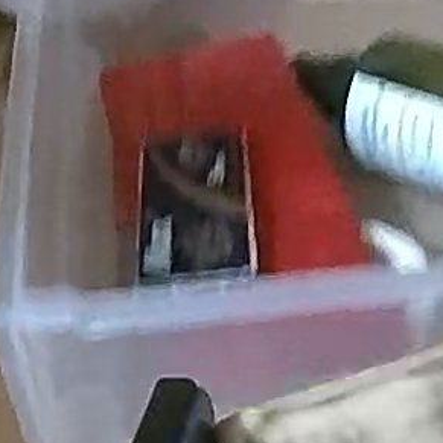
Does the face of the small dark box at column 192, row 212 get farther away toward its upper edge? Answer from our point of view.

yes

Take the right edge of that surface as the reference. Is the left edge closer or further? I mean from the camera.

further

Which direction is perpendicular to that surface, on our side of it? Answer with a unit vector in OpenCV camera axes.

[-0.12, -0.65, -0.75]

